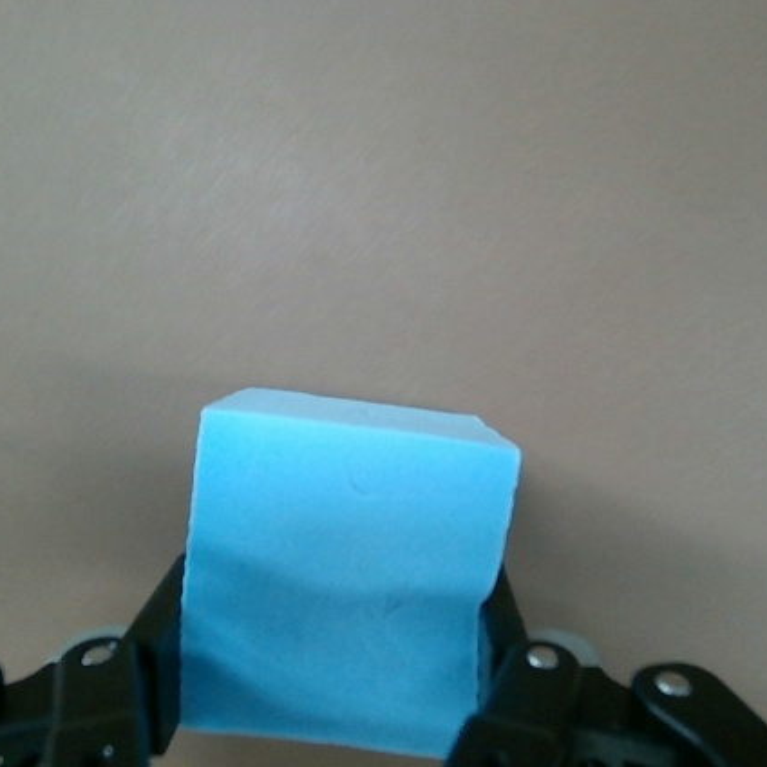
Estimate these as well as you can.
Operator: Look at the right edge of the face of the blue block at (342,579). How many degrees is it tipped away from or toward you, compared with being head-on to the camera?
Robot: Toward by 3°.
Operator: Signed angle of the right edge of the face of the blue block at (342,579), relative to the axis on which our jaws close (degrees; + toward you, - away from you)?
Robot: 0
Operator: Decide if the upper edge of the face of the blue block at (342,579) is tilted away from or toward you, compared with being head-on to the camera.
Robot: Toward.
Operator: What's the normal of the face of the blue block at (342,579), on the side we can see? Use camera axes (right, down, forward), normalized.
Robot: [0.00, 0.08, -1.00]
